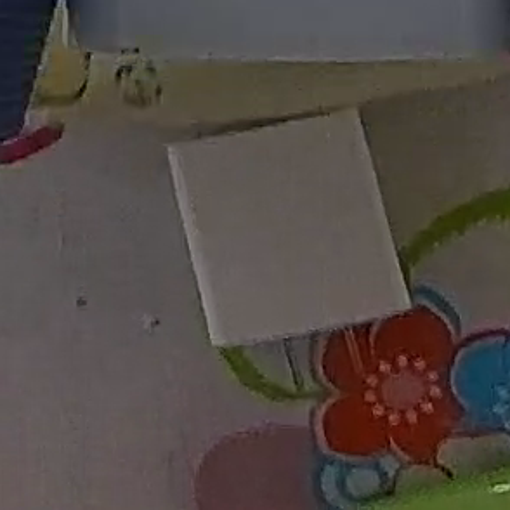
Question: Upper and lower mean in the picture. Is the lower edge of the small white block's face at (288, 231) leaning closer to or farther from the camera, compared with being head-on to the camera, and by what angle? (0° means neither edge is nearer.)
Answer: 6° farther from the camera

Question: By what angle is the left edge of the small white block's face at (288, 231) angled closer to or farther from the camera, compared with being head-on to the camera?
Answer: 2° farther from the camera

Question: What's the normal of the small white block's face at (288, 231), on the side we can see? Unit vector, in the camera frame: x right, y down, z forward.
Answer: (-0.07, 0.13, -0.99)

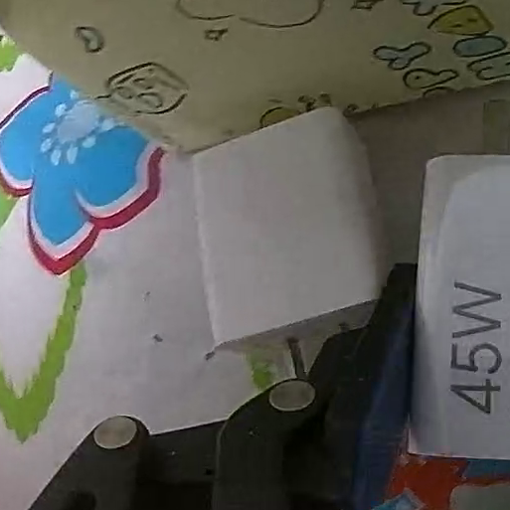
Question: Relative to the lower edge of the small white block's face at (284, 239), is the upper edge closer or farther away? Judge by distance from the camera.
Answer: farther away

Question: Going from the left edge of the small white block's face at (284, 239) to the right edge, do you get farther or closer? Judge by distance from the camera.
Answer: closer

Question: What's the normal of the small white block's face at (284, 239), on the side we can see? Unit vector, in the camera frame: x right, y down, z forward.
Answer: (-0.44, -0.23, -0.86)

